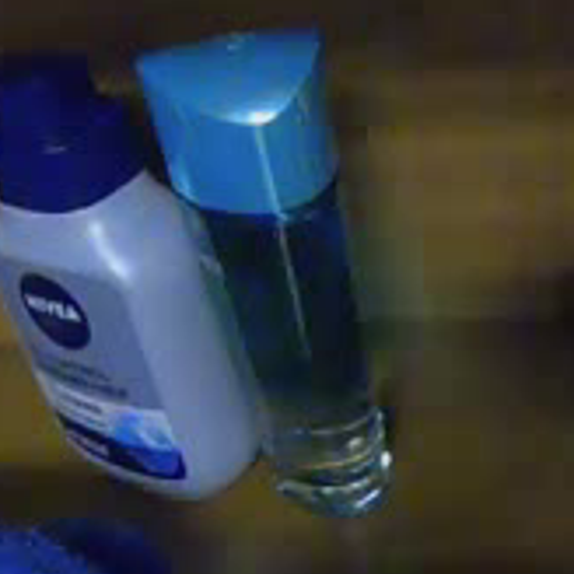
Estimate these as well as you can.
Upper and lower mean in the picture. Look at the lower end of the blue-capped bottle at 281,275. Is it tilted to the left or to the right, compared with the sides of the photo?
to the right

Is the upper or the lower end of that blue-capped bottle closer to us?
the upper end

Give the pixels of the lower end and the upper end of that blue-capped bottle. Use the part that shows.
349,513 and 224,37

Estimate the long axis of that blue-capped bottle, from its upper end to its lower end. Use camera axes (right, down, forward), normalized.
(0.19, 0.78, 0.59)

